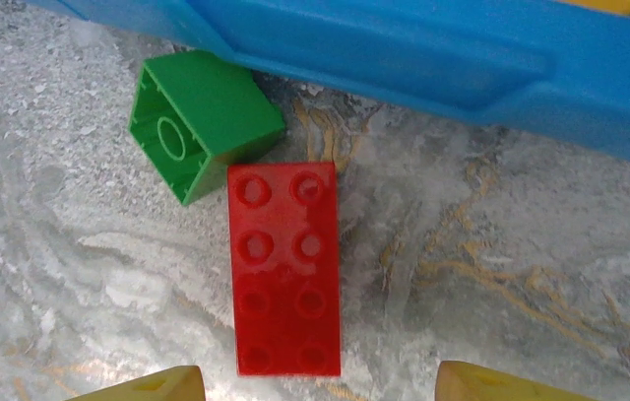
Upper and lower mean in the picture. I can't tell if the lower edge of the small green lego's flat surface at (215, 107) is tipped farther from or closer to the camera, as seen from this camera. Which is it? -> closer
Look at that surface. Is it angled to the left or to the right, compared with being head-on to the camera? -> right
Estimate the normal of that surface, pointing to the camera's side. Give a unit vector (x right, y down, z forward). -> [0.49, -0.41, -0.77]
